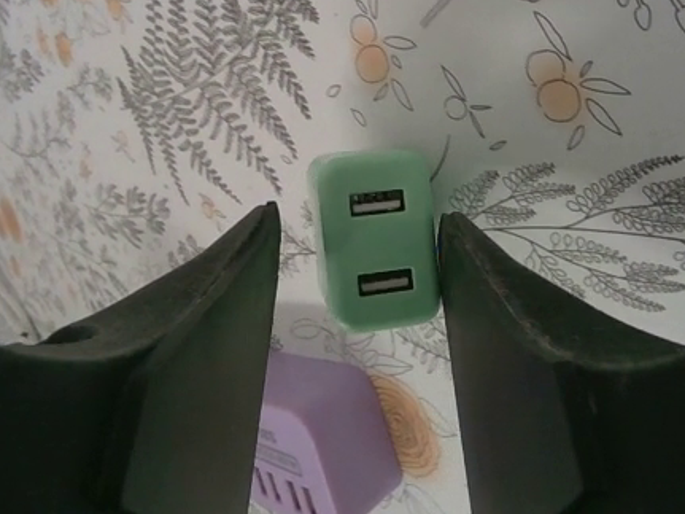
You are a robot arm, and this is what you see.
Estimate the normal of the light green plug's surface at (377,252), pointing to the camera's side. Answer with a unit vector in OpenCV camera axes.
(0.05, 0.15, -0.99)
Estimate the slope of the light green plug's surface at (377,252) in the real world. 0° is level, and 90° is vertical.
52 deg
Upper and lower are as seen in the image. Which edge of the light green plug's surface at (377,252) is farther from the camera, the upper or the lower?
The lower edge
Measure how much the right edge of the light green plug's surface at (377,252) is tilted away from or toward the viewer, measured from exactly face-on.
6 deg away from the viewer
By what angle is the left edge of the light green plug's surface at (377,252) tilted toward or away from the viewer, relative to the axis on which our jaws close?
5 deg toward the viewer
